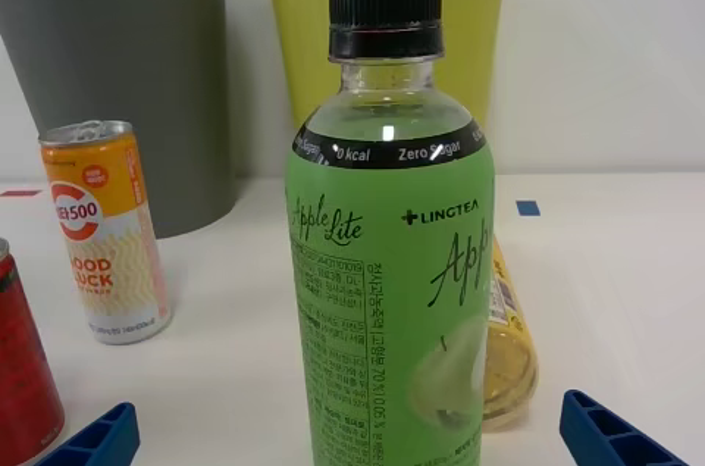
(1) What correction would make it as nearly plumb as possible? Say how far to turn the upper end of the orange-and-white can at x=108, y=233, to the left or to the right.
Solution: 0°
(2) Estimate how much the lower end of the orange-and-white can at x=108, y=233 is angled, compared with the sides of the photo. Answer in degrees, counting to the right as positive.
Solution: 14
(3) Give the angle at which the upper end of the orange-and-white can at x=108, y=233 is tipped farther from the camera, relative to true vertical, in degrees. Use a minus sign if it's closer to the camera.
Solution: 0
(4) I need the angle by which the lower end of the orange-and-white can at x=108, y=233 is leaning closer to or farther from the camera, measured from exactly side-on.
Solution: Farther from the camera by 22°
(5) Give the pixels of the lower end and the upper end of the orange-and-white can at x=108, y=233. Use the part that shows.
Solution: x=135, y=341 and x=82, y=122
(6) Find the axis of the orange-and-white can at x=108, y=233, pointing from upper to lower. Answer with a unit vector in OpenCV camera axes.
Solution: x=0.04, y=0.91, z=0.41
